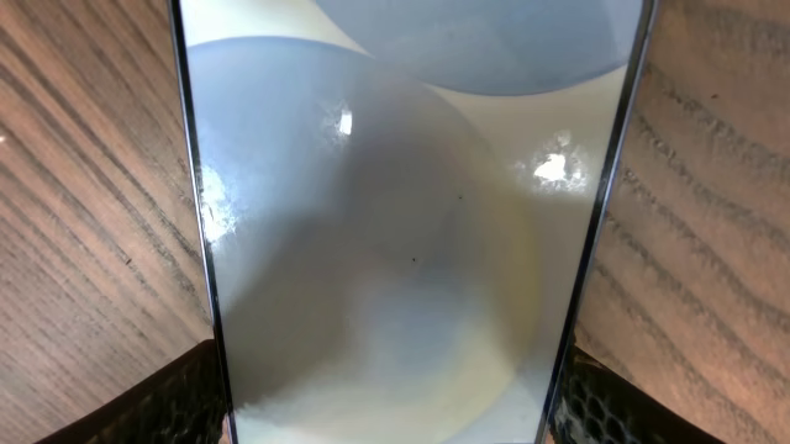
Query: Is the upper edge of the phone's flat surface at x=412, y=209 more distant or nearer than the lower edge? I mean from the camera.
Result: nearer
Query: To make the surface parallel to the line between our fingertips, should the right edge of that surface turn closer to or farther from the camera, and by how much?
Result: turn it farther from the camera by 3 deg
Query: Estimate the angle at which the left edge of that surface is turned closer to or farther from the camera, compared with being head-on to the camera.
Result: farther from the camera by 1 deg
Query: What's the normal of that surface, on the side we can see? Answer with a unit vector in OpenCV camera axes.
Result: [-0.05, 0.35, -0.94]
